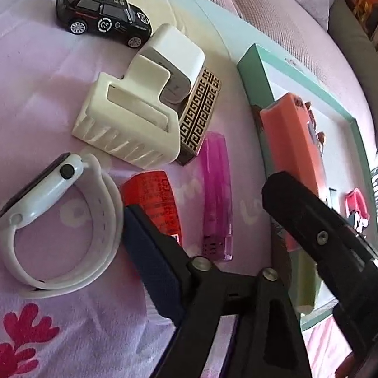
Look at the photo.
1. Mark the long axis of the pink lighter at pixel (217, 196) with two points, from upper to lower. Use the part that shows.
(210, 131) and (216, 261)
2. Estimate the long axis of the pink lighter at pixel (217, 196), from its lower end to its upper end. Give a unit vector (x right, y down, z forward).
(-0.05, -0.94, 0.33)
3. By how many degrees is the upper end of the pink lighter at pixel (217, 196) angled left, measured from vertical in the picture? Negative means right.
2
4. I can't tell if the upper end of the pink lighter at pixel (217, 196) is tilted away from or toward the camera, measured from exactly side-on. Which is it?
away from the camera
